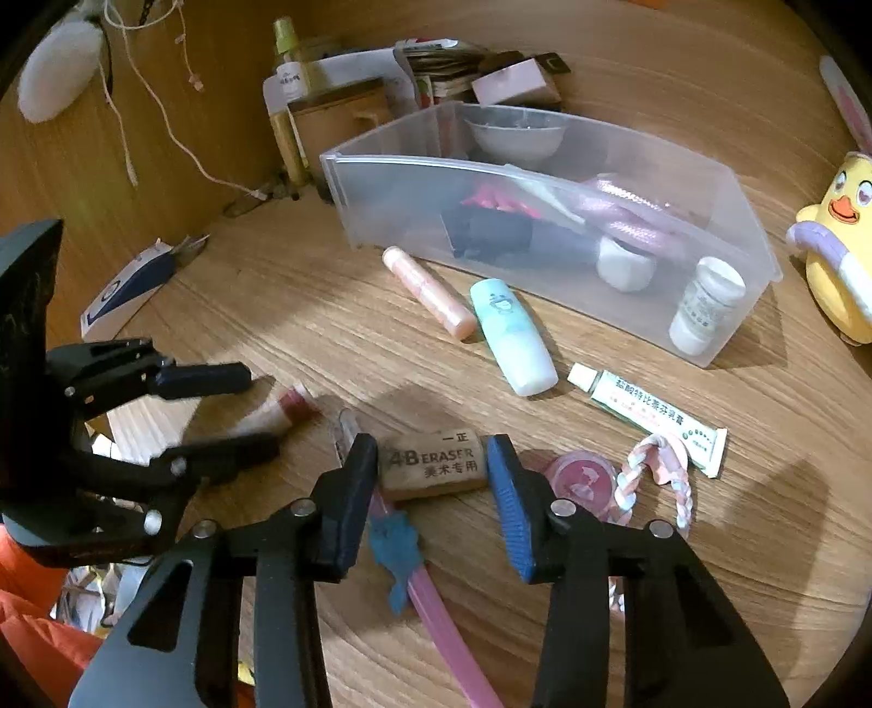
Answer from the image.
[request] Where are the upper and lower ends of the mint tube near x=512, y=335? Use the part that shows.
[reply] x=482, y=279 and x=541, y=393
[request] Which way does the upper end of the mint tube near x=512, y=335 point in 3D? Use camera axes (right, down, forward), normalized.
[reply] x=-0.25, y=-0.76, z=0.60
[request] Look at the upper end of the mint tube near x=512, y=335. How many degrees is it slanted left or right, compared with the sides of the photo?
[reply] 27° left
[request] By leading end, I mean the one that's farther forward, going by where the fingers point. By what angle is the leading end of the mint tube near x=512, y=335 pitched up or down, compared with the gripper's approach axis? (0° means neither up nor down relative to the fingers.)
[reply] 38° up
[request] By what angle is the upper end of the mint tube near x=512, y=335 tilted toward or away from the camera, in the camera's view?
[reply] 36° away from the camera
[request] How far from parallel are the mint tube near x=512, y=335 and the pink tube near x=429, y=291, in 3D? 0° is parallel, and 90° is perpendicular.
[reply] 18°
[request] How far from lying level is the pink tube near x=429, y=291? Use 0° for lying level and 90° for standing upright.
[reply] 2°
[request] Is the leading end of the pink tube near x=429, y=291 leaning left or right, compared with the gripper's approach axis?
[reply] Left
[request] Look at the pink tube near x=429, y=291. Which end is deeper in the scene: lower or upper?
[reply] The upper end
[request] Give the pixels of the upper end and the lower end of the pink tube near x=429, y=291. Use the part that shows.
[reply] x=386, y=249 and x=471, y=334
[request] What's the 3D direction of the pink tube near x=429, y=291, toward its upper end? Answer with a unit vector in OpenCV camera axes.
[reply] x=-0.53, y=-0.65, z=0.55
